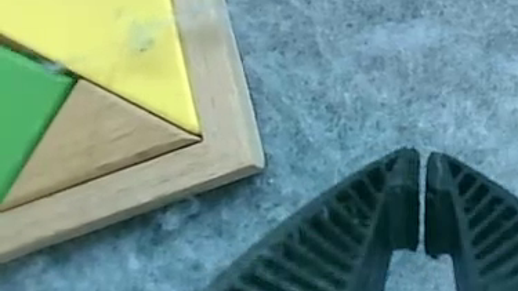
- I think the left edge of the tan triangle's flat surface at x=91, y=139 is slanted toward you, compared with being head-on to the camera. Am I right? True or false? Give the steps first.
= Normal (right, down, forward): x=-0.35, y=-0.12, z=-0.93
Result: false
